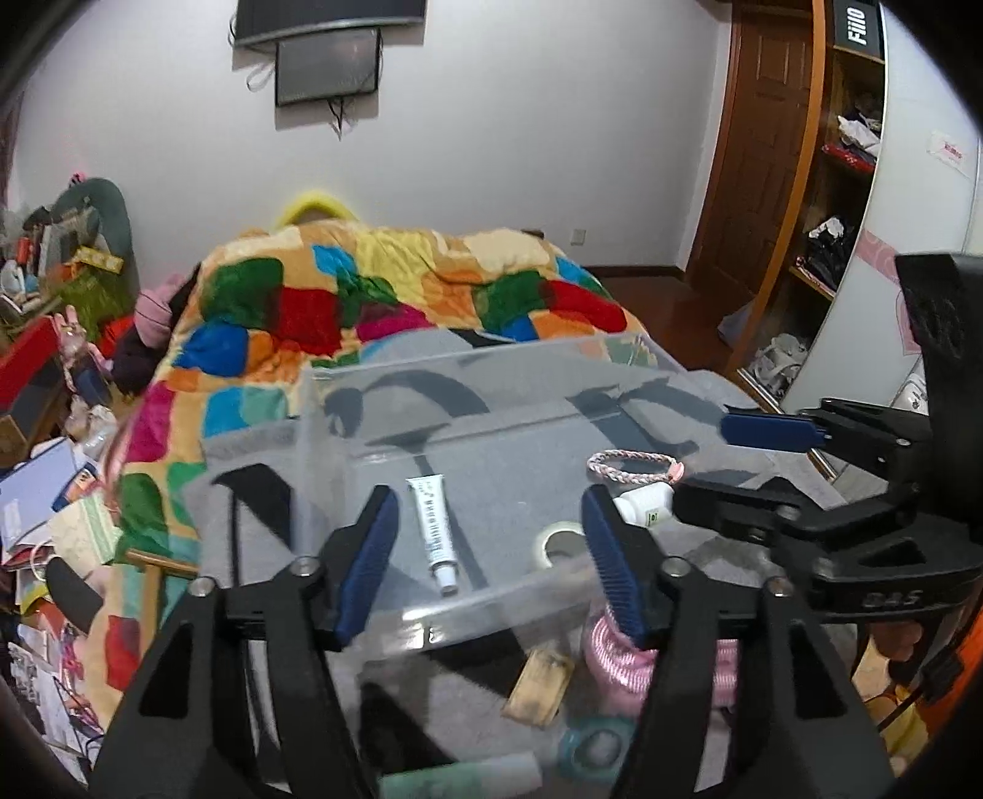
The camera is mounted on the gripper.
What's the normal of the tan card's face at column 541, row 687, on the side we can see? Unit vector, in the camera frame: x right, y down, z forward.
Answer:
[0.06, -0.78, -0.63]
